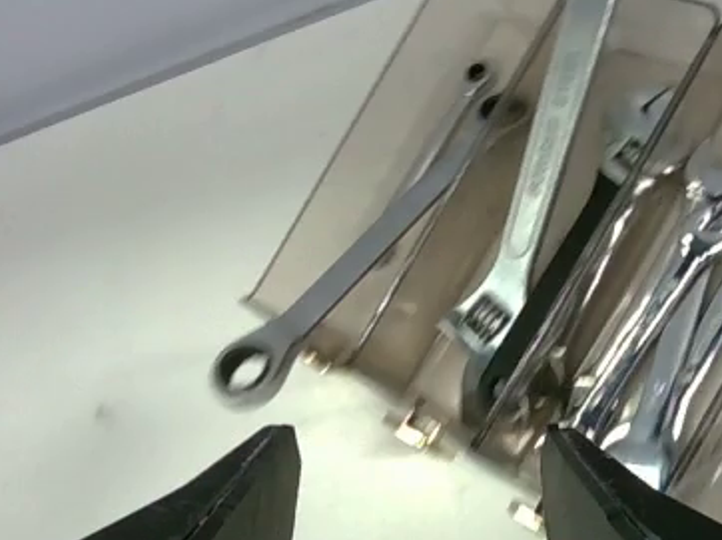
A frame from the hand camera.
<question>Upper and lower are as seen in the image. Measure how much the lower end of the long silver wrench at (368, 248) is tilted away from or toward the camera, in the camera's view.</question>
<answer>21 deg toward the camera</answer>
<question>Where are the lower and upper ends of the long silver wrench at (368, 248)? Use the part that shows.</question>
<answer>(224, 399) and (514, 95)</answer>
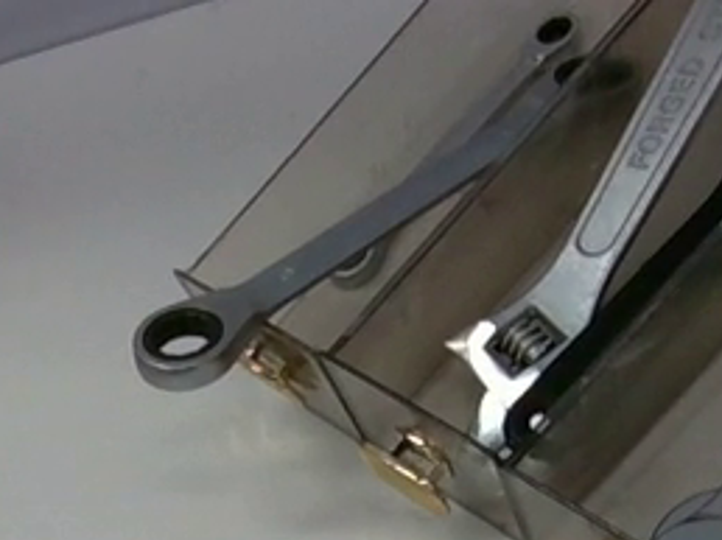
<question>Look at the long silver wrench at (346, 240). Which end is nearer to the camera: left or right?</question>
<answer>the left end</answer>
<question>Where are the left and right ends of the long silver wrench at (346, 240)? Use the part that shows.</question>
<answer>(142, 376) and (586, 81)</answer>
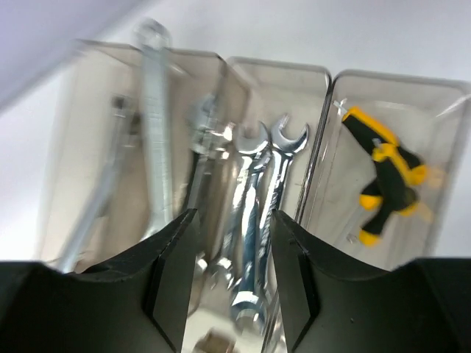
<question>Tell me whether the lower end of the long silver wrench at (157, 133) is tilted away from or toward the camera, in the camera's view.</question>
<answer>away from the camera</answer>
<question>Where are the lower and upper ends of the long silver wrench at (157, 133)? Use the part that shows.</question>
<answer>(162, 237) and (153, 19)</answer>
